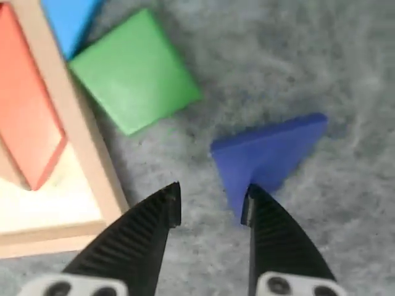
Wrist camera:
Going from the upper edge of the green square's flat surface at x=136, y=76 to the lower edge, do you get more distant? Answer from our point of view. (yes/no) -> yes
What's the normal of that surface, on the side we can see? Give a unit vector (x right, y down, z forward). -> (-0.04, 0.49, -0.87)
